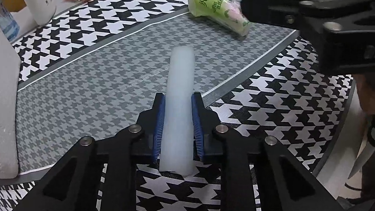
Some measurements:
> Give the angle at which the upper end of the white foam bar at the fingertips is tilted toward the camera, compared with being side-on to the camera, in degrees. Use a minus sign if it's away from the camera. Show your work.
Ends: upper [182, 46]; lower [175, 176]
Axis, lower to upper (right, down, forward): x=0.02, y=-0.93, z=0.35
Result: -22
